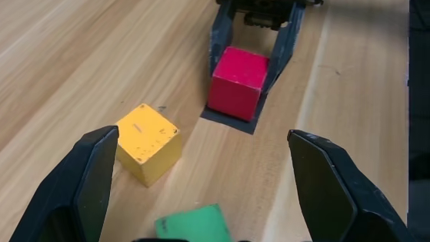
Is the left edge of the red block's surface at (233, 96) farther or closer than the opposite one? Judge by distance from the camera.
farther

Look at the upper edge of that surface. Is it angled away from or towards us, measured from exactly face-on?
towards

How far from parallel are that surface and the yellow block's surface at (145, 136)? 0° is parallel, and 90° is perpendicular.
86°

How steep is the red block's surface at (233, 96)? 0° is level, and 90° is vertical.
86°

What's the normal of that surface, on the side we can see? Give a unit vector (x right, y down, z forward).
x=-0.36, y=0.68, z=-0.64

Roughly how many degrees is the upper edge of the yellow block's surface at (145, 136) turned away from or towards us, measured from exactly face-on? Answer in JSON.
{"direction": "away", "degrees": 35}

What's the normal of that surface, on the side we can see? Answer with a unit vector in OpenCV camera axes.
x=0.08, y=-0.61, z=-0.79

